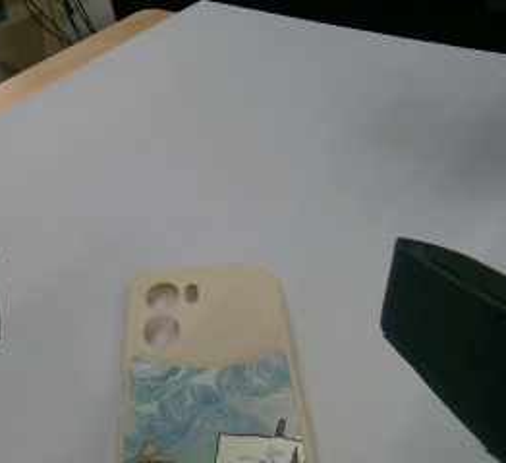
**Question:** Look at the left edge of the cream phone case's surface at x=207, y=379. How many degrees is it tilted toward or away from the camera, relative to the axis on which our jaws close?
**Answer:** 8° away

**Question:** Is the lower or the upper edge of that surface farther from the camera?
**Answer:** upper

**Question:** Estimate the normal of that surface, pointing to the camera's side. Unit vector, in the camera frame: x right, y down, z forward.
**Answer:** x=0.04, y=-0.70, z=-0.71

